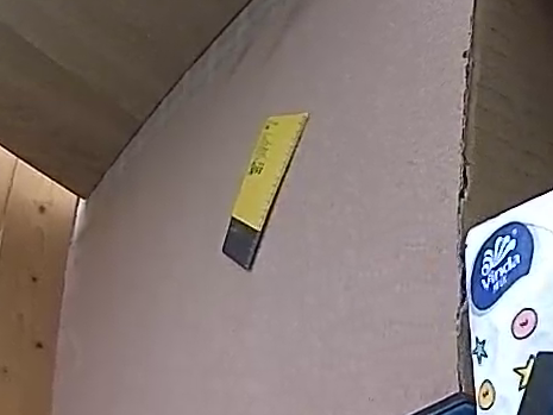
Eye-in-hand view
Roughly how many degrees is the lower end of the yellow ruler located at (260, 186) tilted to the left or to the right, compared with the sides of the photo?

20° left.

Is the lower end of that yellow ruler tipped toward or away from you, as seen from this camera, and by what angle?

0°.

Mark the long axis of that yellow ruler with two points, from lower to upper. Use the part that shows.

(233, 265) and (291, 107)

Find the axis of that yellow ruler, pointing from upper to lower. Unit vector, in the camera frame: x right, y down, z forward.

[-0.35, 0.94, 0.01]

